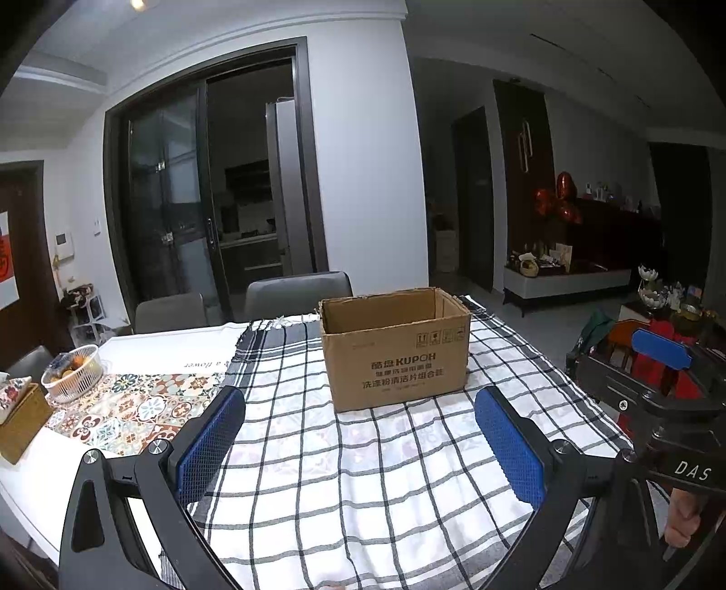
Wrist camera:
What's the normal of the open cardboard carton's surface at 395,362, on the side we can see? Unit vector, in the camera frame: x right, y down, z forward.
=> [0.14, 0.33, -0.93]
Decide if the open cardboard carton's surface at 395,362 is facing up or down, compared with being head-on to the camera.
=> down
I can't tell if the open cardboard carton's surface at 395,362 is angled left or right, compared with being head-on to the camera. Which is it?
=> right
